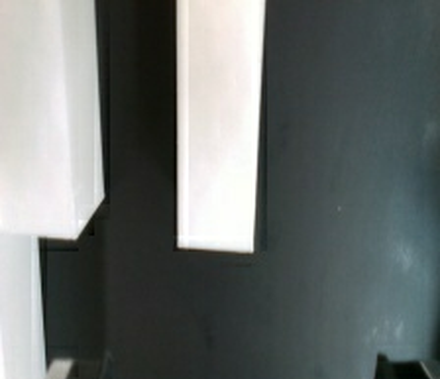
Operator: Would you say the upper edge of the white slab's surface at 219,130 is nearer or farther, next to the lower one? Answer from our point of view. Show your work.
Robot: Normal (right, down, forward): (-0.03, 0.26, -0.96)
Result: nearer
